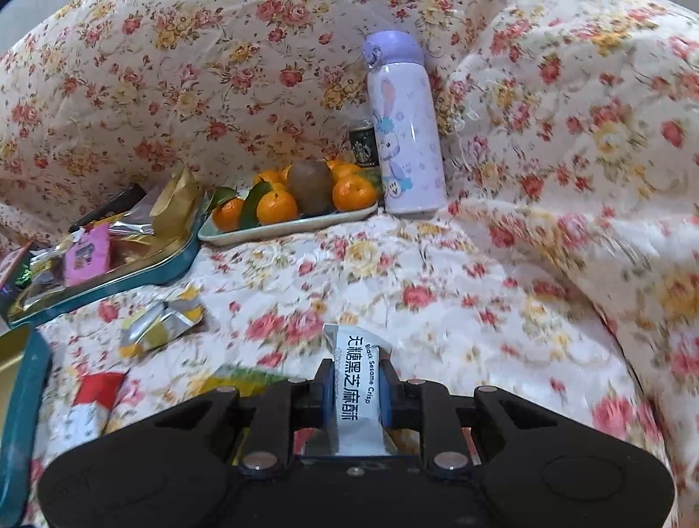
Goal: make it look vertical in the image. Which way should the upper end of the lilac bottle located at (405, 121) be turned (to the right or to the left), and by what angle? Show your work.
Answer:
Ends: upper (391, 30); lower (416, 215)
Result: Turn it to the right by 8°.
